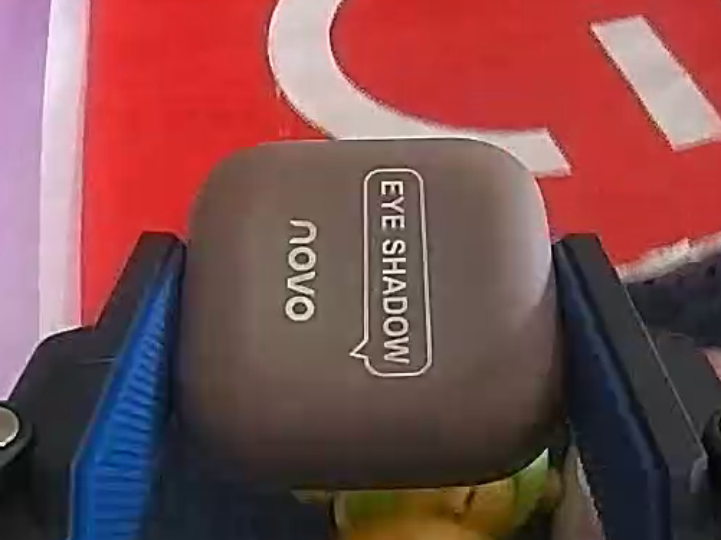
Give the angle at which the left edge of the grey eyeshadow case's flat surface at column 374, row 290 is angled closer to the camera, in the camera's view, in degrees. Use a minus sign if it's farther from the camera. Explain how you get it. Normal (right, down, forward): (0.01, -0.47, -0.88)
Result: 1
